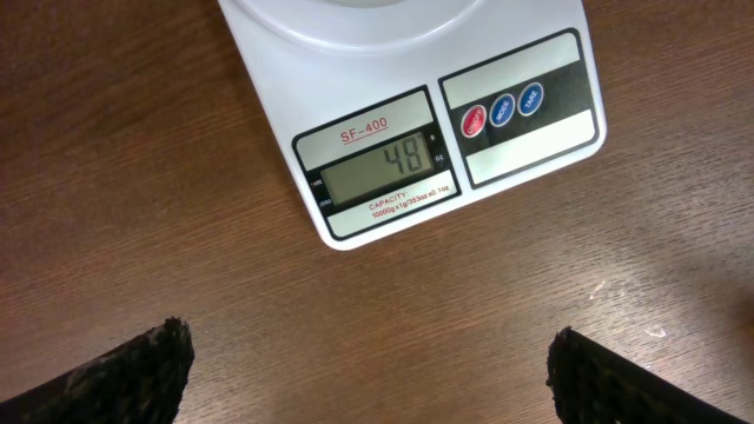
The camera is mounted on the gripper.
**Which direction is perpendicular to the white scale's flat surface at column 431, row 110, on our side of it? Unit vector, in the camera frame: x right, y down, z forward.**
(0.07, 0.26, -0.96)

